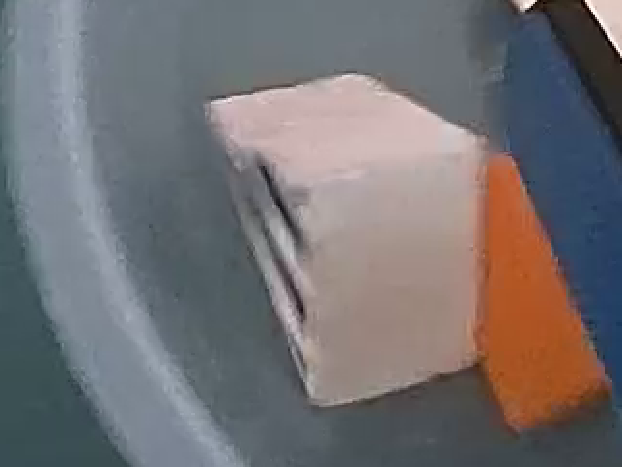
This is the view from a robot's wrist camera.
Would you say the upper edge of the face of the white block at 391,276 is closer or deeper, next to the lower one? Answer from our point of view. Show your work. Normal (right, down, forward): x=0.40, y=0.25, z=-0.88
Result: Closer.
